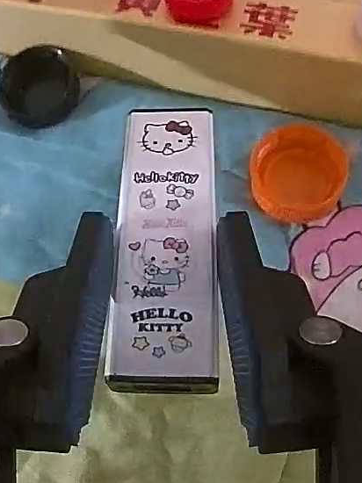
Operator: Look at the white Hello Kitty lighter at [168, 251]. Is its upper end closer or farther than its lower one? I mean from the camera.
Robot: Farther
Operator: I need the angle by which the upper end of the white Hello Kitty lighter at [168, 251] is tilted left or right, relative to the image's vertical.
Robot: Right by 1 degree
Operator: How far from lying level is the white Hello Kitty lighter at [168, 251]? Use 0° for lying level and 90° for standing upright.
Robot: 1 degree
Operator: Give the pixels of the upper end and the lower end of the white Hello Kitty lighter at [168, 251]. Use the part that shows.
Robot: [171, 109] and [165, 392]
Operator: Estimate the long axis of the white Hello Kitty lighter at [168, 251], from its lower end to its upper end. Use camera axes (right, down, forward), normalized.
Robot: [0.00, -0.90, 0.43]
